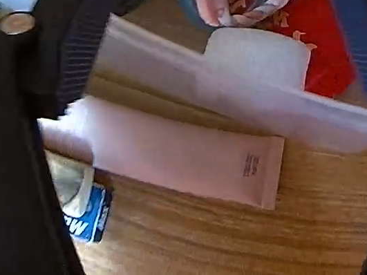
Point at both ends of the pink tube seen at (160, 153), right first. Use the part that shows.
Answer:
(280, 179) and (45, 111)
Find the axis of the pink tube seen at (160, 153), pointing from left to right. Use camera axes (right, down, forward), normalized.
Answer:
x=0.96, y=0.27, z=0.01
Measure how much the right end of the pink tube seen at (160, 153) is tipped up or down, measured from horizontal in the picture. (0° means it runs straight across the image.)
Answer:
16 deg down
